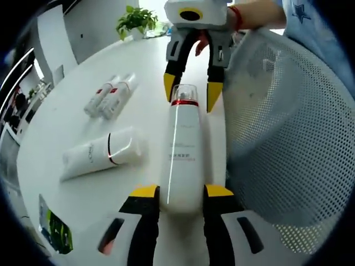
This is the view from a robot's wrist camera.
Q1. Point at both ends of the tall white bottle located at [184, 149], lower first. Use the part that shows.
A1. [180, 214] and [187, 84]

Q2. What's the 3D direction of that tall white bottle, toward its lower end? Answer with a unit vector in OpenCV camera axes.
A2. [-0.08, 0.84, -0.53]

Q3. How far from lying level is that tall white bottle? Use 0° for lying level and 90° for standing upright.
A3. 2 degrees

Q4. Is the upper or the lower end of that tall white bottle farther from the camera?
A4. upper

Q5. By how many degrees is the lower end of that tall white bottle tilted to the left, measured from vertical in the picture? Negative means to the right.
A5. 3

